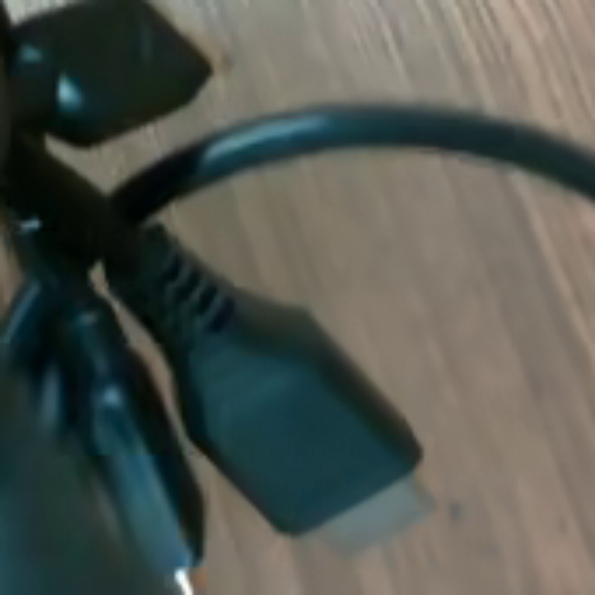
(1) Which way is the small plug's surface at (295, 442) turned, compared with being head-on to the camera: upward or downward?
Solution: down
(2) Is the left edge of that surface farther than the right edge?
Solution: nope
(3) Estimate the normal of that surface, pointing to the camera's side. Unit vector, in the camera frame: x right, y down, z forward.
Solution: [0.32, 0.43, -0.84]
